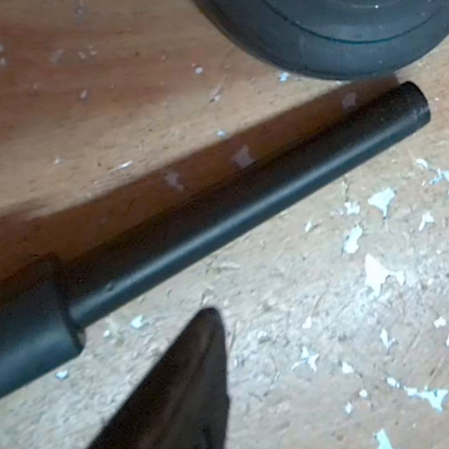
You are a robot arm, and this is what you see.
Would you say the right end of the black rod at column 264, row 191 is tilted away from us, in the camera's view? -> yes
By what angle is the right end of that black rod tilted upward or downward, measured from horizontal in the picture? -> 29° up
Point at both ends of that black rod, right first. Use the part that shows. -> column 426, row 100 and column 65, row 303
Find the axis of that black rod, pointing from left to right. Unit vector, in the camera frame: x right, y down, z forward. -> [0.89, -0.44, 0.08]
